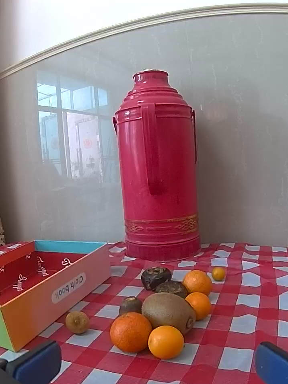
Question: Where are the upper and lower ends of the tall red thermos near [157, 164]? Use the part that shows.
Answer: [150, 69] and [163, 261]

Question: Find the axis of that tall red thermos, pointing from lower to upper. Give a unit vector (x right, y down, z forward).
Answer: (-0.07, -0.99, -0.10)

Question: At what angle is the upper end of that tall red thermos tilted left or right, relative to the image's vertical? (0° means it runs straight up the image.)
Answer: 4° left

